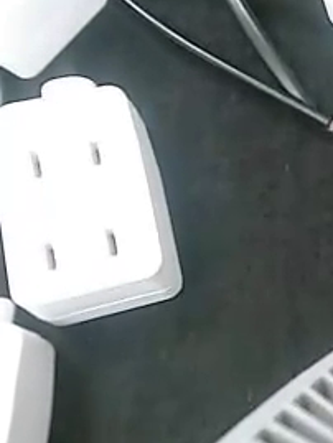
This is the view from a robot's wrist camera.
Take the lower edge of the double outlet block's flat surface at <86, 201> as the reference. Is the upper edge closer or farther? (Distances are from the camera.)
farther

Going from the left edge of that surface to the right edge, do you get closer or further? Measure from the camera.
closer

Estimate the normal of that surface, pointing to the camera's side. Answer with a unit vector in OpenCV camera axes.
x=-0.25, y=-0.34, z=-0.91

